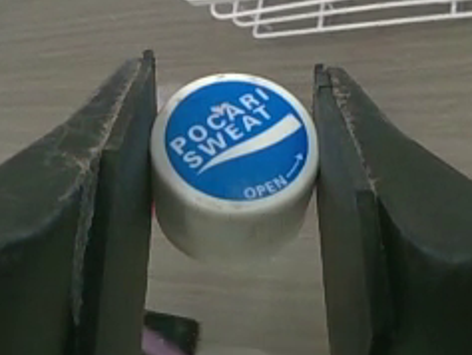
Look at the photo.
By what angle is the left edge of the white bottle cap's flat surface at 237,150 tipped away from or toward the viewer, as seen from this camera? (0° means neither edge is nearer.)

7 degrees toward the viewer

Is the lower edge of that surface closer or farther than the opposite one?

Closer

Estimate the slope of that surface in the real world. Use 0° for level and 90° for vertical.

37 degrees

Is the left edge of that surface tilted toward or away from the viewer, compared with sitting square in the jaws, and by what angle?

6 degrees toward the viewer

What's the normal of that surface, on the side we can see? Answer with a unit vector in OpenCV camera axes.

(0.10, -0.53, -0.84)

